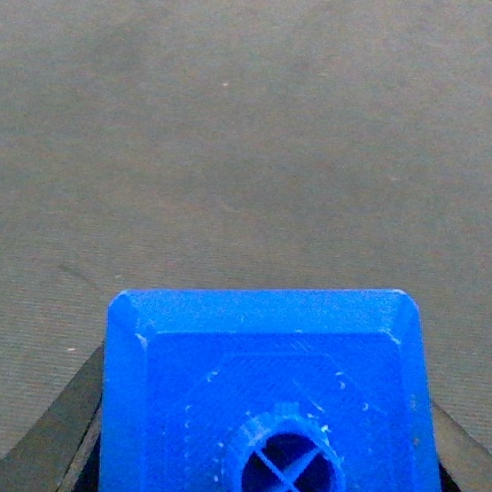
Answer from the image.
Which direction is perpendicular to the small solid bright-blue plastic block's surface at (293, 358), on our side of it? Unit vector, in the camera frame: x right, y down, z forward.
(0.19, -0.19, -0.96)

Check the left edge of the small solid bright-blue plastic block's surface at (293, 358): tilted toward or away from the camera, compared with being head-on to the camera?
Toward

